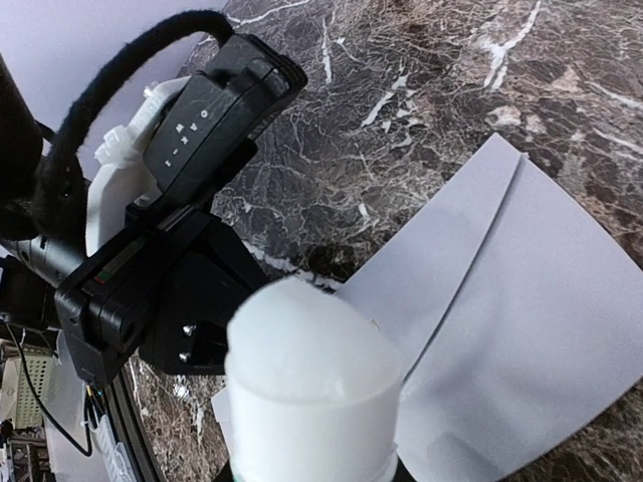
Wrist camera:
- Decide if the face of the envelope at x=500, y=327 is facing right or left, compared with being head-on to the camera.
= left
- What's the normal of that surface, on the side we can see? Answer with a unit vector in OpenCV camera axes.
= [-0.61, -0.28, -0.74]
